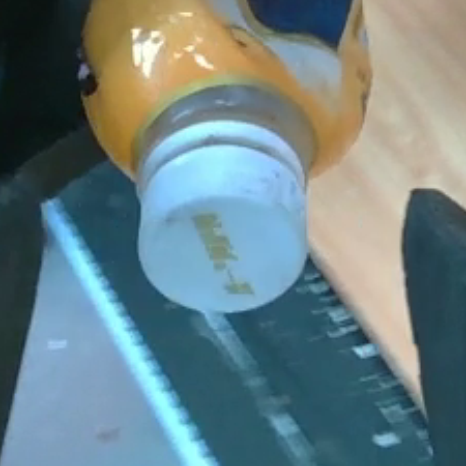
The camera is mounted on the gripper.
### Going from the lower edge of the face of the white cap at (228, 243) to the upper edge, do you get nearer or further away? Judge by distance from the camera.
nearer

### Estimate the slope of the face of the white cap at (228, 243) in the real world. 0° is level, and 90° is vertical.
47°

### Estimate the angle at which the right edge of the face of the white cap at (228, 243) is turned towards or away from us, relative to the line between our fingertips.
towards by 6°

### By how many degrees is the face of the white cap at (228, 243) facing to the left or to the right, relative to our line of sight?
left by 10°

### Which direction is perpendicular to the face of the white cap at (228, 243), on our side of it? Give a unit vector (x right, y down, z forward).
[-0.13, 0.62, -0.77]

